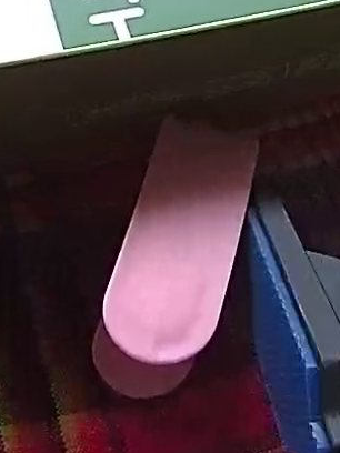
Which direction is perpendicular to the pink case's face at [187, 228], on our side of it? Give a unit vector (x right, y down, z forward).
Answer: x=0.10, y=-0.50, z=-0.86
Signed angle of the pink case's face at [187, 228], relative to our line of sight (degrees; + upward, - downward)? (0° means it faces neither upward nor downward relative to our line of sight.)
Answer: 30
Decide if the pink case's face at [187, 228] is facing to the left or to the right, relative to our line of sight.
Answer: Right.
